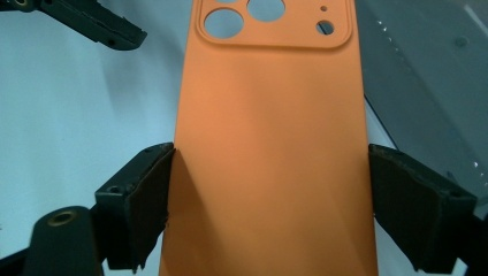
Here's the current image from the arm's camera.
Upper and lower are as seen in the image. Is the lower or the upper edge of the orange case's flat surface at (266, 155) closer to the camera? Lower
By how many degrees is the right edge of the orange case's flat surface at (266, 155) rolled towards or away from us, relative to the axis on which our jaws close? 3 deg towards
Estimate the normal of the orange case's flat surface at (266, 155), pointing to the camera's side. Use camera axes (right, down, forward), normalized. x=-0.04, y=-0.23, z=-0.97
